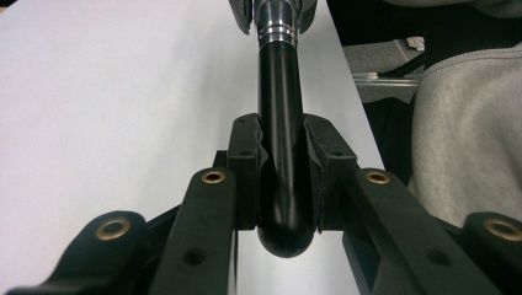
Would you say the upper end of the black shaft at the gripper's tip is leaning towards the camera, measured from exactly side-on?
no
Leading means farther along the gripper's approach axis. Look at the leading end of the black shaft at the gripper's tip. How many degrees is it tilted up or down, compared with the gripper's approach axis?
43° up
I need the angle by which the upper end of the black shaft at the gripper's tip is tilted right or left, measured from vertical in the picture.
3° left
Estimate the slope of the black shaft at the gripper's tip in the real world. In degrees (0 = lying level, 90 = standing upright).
12°
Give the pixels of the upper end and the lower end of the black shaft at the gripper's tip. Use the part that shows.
x=278, y=41 and x=289, y=256
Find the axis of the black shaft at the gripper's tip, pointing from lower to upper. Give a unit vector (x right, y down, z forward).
x=0.00, y=-0.88, z=0.48
